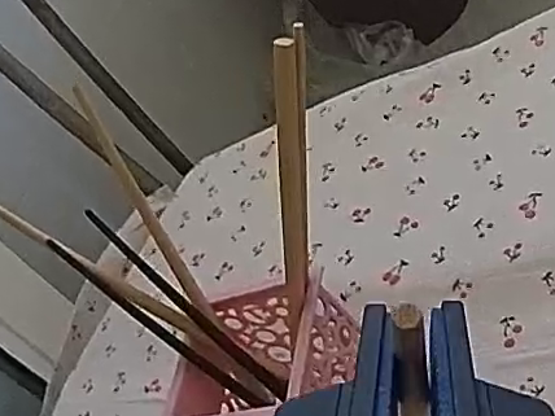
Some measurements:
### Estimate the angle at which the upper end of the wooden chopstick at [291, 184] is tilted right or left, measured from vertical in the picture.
3° left.

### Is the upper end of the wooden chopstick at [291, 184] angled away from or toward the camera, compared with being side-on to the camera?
Toward.

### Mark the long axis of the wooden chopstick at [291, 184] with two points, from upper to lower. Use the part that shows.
[286, 36] and [300, 332]

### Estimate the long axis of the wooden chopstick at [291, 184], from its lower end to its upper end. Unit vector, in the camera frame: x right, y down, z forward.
[-0.05, -0.85, -0.52]

